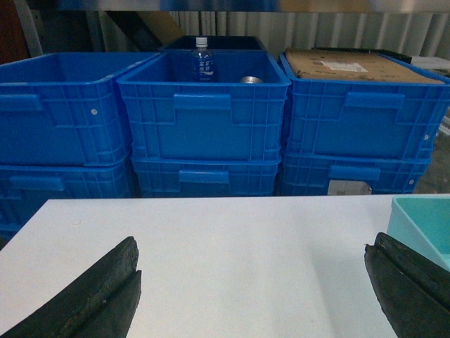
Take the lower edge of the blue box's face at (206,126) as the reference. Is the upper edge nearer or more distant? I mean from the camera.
nearer
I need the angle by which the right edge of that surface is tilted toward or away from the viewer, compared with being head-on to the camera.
6 deg toward
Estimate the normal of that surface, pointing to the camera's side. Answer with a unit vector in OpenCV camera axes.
[-0.04, 0.53, -0.85]
